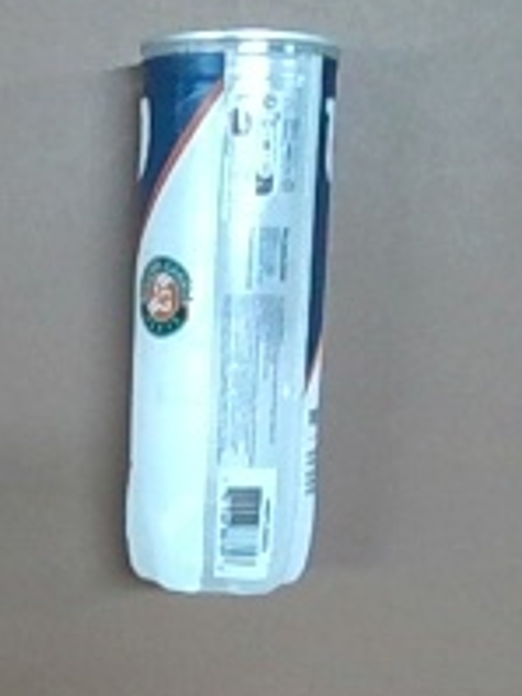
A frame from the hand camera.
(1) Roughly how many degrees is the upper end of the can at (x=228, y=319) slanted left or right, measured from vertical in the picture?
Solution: right by 1°
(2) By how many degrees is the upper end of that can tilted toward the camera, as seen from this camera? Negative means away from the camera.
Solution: 3
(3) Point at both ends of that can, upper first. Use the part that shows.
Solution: (x=234, y=29) and (x=222, y=591)
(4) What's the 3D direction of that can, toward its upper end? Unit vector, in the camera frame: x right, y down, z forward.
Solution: (0.02, -1.00, -0.06)
